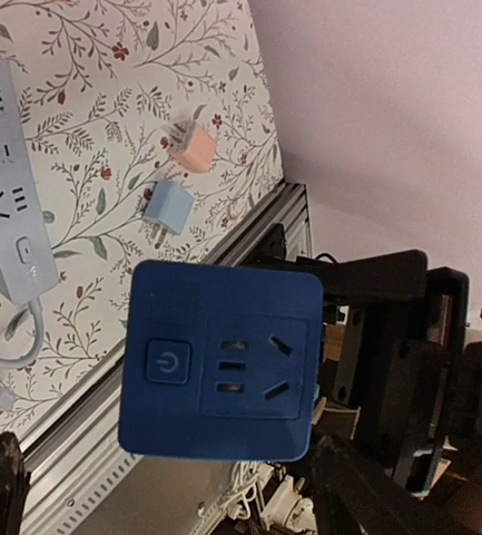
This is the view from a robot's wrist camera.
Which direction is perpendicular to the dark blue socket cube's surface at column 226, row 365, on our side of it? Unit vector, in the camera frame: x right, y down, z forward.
x=0.21, y=-0.15, z=-0.97
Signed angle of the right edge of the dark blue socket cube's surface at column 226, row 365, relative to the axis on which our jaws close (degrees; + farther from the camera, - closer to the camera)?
1
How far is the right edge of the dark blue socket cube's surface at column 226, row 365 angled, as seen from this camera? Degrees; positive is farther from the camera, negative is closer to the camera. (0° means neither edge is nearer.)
10
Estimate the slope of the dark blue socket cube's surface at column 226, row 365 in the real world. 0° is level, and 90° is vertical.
51°
